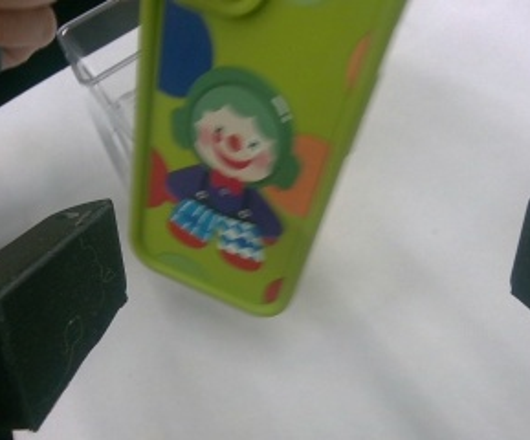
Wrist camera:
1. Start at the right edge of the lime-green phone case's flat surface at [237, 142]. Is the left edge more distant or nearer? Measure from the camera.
More distant.
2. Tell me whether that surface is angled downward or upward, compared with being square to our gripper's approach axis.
Downward.
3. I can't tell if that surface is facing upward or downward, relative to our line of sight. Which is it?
Downward.
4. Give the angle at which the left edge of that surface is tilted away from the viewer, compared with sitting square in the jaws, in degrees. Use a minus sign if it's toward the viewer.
21
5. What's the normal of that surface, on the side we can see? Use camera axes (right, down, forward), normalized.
x=-0.40, y=0.46, z=-0.79
